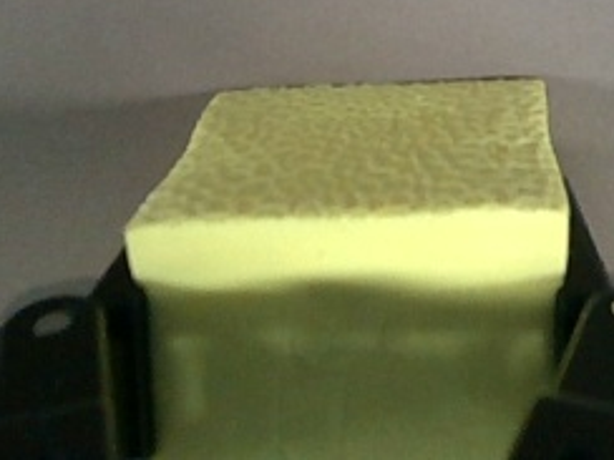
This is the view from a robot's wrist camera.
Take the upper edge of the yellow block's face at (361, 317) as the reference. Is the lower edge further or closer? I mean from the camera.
further

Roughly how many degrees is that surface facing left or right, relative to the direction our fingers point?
1° right

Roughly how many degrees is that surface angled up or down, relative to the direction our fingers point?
7° up

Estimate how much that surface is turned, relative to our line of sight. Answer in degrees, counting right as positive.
-3

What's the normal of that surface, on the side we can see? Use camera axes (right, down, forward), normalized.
(-0.09, 0.35, -0.93)

